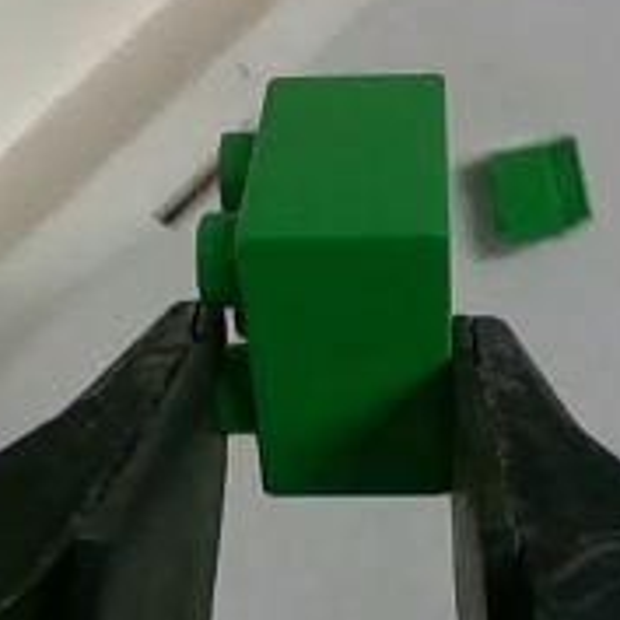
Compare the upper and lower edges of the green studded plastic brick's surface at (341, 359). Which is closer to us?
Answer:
the upper edge
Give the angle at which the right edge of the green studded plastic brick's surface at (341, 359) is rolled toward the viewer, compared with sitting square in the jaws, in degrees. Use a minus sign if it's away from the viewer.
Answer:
-4
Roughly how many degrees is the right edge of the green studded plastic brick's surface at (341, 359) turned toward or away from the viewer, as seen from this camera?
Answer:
away from the viewer by 2 degrees
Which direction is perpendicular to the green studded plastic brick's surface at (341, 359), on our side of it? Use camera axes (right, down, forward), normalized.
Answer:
[0.01, 0.59, -0.81]
